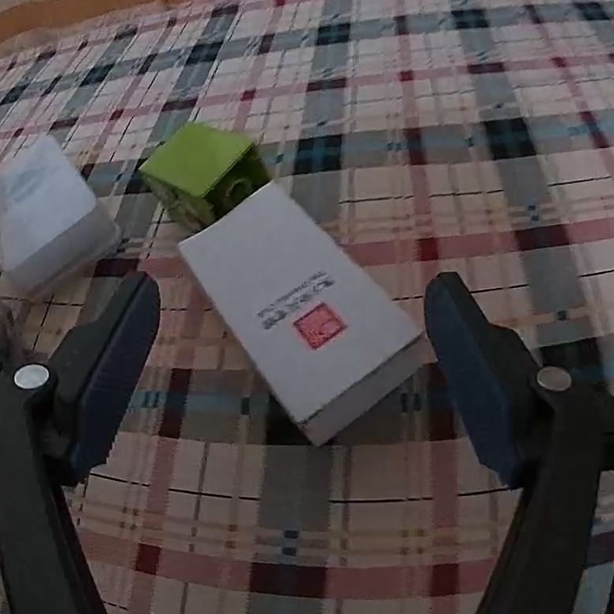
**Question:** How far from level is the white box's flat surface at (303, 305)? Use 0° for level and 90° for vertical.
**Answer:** 2°.

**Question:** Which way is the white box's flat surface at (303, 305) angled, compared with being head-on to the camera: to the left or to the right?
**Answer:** Left.

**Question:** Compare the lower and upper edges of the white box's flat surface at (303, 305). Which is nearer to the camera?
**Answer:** Lower.

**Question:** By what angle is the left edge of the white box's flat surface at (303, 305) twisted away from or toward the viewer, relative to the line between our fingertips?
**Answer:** 14° away.

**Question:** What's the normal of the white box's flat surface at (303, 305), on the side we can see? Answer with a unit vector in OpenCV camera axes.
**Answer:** [-0.22, -0.46, -0.86]

